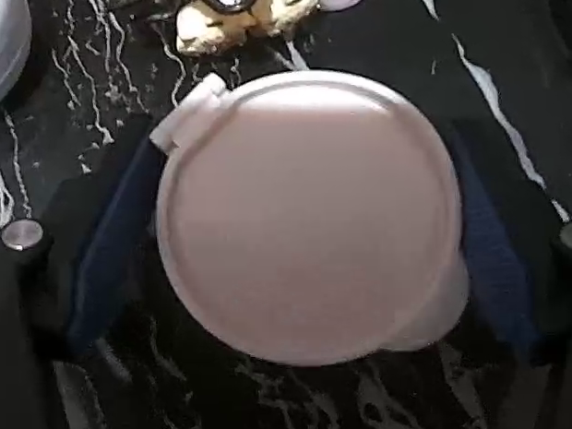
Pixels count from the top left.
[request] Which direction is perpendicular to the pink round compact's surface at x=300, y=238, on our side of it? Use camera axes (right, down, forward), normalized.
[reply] x=-0.14, y=-0.19, z=-0.97
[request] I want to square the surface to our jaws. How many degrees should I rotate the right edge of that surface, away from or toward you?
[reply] Turn it away from me by 7 degrees
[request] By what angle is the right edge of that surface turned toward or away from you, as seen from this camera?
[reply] Toward by 7 degrees
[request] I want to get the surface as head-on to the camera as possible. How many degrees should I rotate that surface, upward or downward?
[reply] Turn it down by 9 degrees
